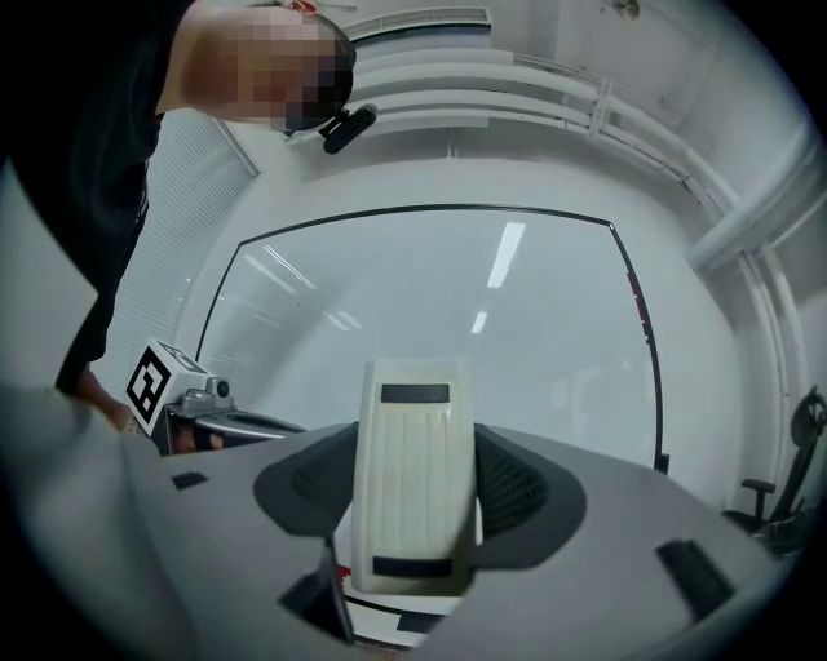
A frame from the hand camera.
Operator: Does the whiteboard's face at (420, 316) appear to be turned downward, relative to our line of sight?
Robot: No.
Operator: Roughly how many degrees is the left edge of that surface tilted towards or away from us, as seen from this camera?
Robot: Away by 8 deg.
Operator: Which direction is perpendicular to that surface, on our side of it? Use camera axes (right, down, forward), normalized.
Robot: x=-0.16, y=-0.31, z=-0.94
